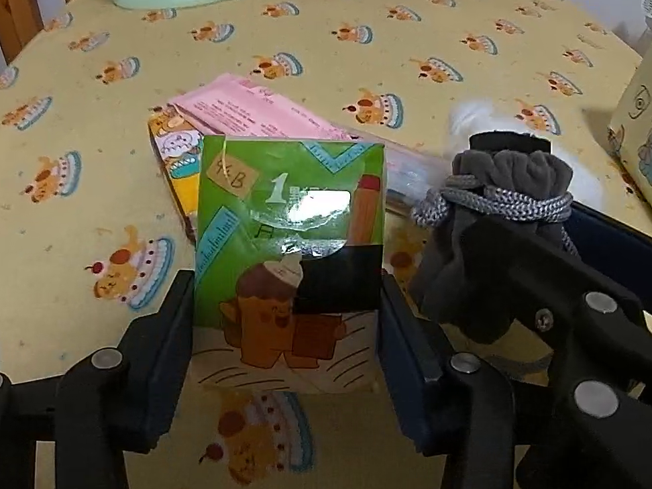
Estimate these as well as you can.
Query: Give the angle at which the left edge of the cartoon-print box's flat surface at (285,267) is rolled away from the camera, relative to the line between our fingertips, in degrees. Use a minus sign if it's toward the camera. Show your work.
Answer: Normal (right, down, forward): [0.08, -0.03, -1.00]
Line between the fingertips: [0.99, 0.00, 0.12]
Result: 2
